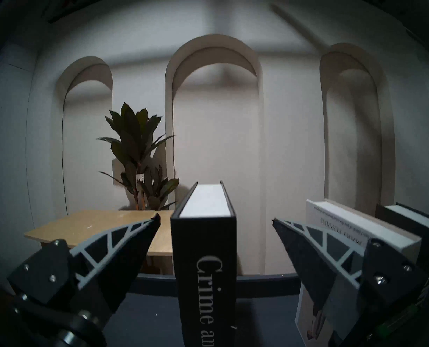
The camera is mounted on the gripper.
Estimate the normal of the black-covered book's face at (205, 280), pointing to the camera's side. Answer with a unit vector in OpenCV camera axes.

[0.02, 0.10, -1.00]

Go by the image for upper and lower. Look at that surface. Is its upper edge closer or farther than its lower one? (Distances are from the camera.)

closer

